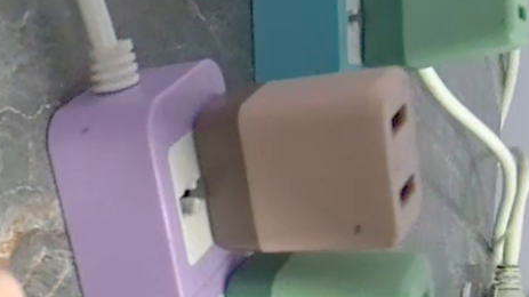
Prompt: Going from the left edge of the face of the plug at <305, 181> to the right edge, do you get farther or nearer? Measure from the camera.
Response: nearer

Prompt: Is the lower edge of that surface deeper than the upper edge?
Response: yes

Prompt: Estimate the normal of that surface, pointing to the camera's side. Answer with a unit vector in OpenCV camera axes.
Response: [-0.31, 0.31, -0.90]

